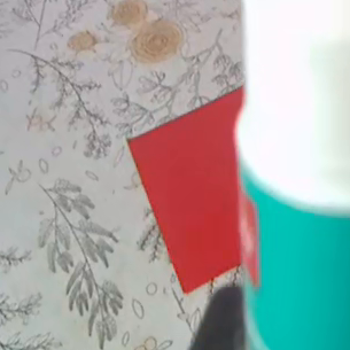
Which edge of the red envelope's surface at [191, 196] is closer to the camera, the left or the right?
the right edge
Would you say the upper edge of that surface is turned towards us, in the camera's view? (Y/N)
N
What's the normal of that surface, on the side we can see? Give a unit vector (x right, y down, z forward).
(-0.21, -0.59, -0.78)
